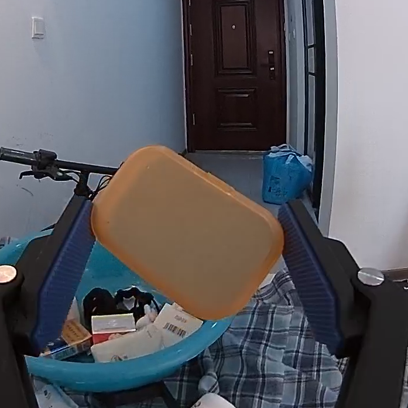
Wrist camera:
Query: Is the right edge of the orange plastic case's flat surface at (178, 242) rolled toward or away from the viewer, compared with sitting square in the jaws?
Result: Toward.
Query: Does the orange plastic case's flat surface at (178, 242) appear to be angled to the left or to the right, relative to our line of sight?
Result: Left.
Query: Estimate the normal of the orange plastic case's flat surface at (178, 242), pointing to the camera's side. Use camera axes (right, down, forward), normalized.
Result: x=-0.15, y=-0.14, z=-0.98
